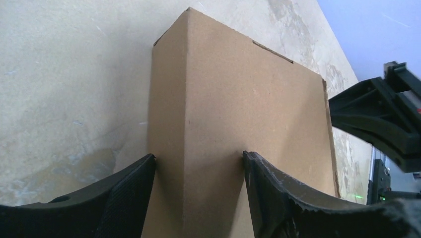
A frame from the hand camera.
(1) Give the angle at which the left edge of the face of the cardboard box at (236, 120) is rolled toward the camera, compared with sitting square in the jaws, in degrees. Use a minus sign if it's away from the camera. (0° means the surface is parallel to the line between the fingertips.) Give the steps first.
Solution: Normal (right, down, forward): (0.58, -0.17, -0.80)
Line between the fingertips: (1.00, 0.01, 0.00)
Result: 35
